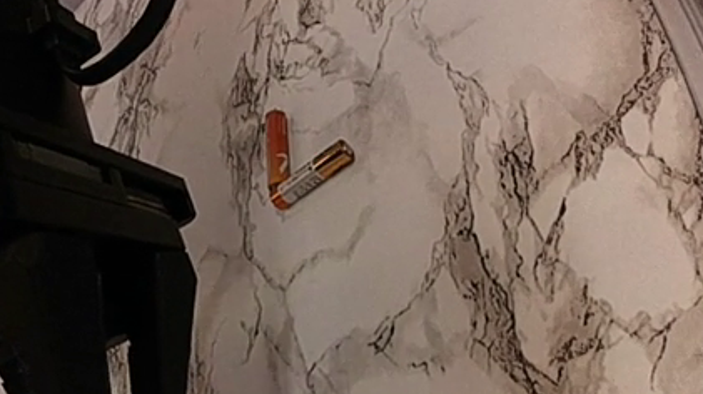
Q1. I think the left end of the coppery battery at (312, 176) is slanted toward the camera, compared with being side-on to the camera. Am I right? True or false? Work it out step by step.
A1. Ends: left (274, 204); right (350, 148)
Axis, right to left (right, down, forward): x=-0.77, y=0.53, z=0.35
Result: false

